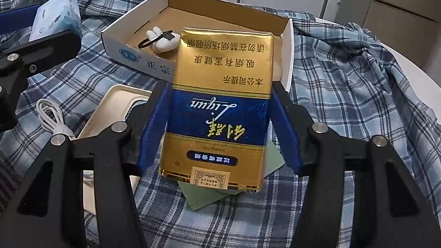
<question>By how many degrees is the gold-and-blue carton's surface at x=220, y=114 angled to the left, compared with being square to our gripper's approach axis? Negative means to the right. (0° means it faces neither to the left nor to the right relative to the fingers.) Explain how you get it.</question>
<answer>Normal (right, down, forward): [-0.13, 0.06, -0.99]
Fingers: [-0.02, -0.64, 0.77]
Result: 11</answer>
